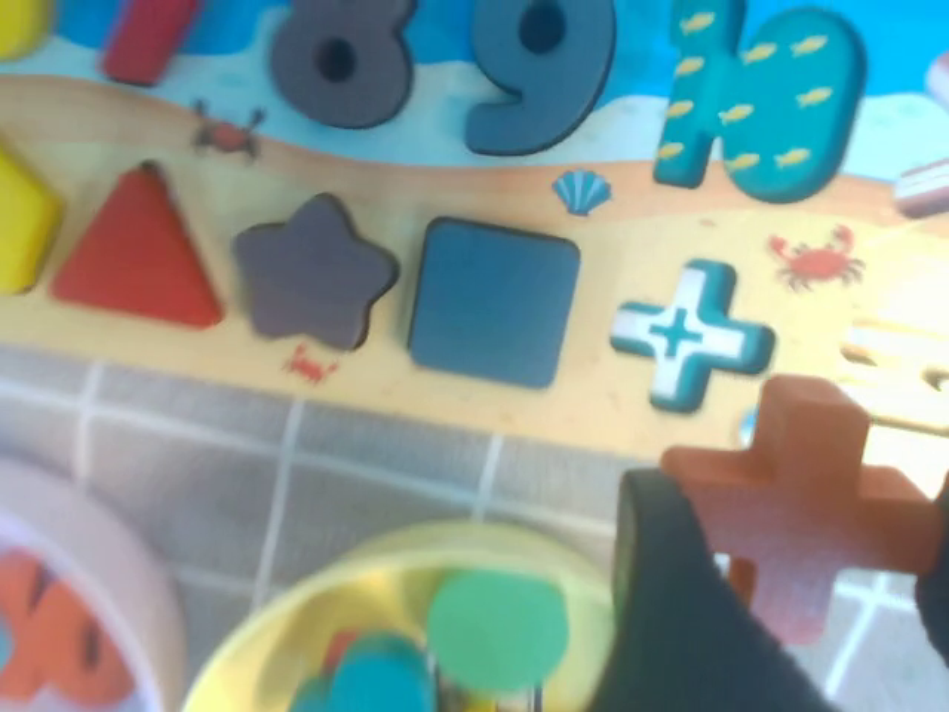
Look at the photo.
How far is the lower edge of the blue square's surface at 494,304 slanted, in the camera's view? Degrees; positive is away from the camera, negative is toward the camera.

8

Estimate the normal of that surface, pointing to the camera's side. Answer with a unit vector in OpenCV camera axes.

(-0.01, 0.19, -0.98)

